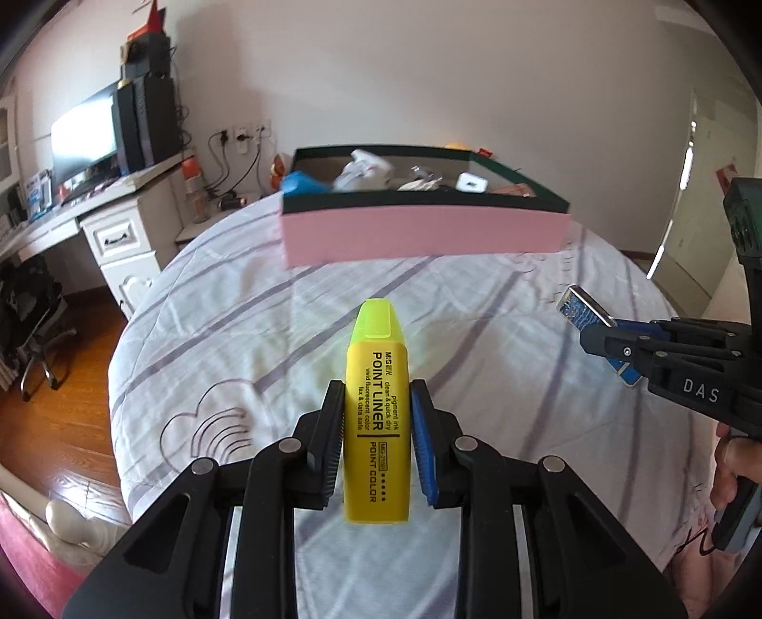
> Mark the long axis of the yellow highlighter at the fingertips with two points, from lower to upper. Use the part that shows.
x=379, y=523 and x=376, y=298
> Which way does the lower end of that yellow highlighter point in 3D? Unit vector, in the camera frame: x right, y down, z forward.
(0.02, 0.81, -0.58)
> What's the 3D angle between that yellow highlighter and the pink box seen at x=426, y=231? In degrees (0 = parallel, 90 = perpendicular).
80°
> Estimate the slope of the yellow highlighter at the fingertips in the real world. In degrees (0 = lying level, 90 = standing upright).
14°
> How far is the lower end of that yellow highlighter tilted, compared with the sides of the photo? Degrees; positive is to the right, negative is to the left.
1
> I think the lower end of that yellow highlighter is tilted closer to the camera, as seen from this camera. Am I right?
yes
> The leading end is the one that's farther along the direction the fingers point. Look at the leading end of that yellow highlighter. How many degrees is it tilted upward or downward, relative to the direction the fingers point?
40° upward
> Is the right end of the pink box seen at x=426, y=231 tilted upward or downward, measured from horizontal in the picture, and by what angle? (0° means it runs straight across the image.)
2° upward
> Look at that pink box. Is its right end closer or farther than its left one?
farther
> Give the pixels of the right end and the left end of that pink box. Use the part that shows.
x=569, y=232 and x=281, y=243
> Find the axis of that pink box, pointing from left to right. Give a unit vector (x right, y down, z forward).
(0.98, -0.11, 0.17)
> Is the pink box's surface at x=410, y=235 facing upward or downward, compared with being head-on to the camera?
downward
